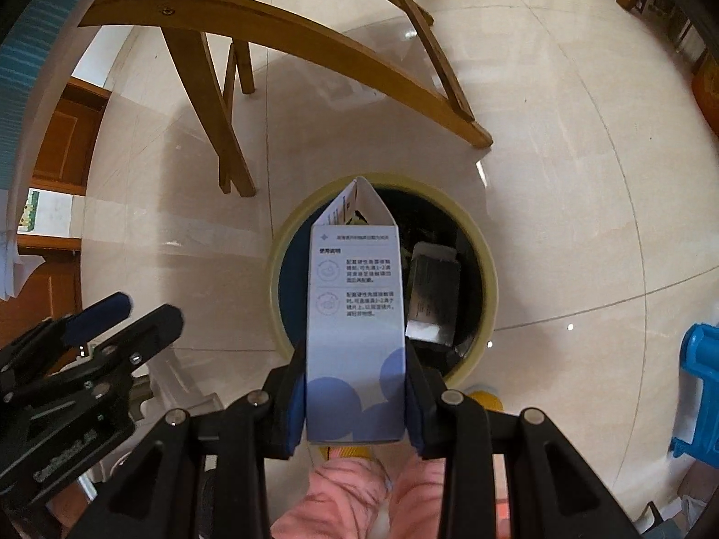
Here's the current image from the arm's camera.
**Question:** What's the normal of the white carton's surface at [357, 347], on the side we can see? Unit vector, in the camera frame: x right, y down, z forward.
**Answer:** (0.04, -0.33, -0.94)

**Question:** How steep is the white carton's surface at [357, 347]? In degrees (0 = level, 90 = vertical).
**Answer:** 27°

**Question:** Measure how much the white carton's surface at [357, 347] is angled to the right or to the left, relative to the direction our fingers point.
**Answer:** 1° right

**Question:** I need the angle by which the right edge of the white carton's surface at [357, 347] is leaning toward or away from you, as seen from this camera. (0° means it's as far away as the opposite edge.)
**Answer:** 2° away

